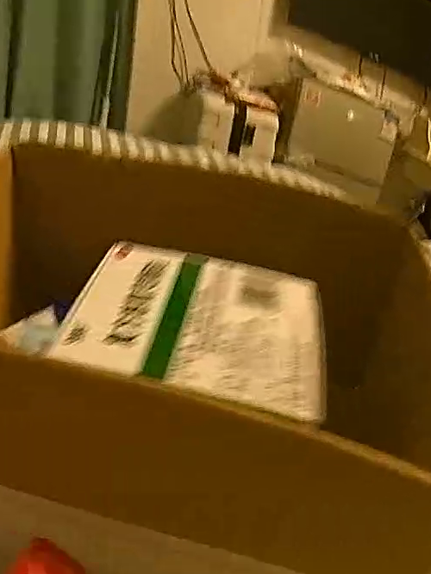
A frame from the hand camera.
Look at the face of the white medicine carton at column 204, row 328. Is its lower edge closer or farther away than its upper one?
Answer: closer
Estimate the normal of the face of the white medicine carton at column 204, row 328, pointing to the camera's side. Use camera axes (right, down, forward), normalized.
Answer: x=0.14, y=-0.84, z=-0.52
